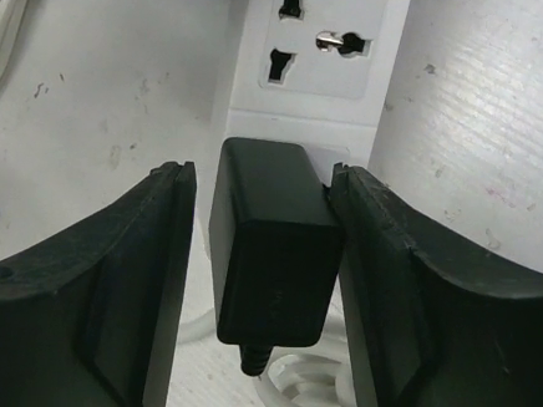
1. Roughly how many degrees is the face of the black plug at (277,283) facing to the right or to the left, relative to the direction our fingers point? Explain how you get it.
Normal (right, down, forward): x=0.10, y=0.48, z=-0.87
Fingers: x=0.00, y=-0.87, z=0.50
Result: 6 degrees right.
